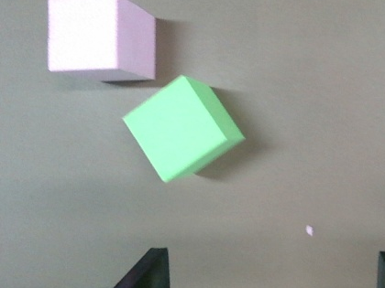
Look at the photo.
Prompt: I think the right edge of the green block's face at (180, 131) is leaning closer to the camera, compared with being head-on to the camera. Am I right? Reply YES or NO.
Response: YES

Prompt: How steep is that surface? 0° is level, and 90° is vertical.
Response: 0°.

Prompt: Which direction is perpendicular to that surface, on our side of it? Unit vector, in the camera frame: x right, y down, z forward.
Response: (-0.36, 0.03, -0.93)

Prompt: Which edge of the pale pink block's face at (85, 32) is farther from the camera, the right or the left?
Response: Left.

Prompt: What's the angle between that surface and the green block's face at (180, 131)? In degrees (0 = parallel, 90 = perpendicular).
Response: 1°.

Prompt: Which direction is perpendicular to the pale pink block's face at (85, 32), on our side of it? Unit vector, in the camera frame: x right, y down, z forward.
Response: (-0.38, 0.02, -0.93)

